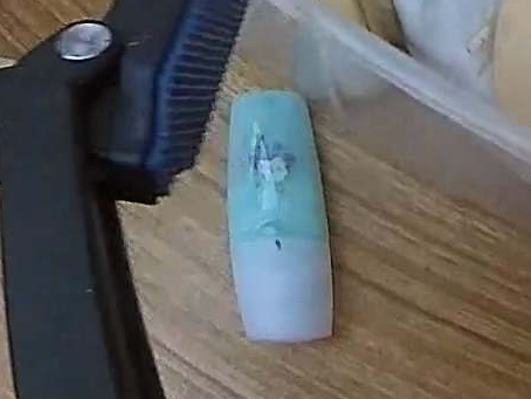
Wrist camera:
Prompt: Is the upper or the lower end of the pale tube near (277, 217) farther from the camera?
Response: upper

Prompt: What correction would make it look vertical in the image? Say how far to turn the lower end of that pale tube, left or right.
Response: turn it 5 degrees left

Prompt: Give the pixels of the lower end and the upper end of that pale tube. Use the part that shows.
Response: (290, 343) and (268, 89)

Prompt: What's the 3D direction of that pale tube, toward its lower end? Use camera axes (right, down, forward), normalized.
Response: (0.04, 0.97, -0.24)

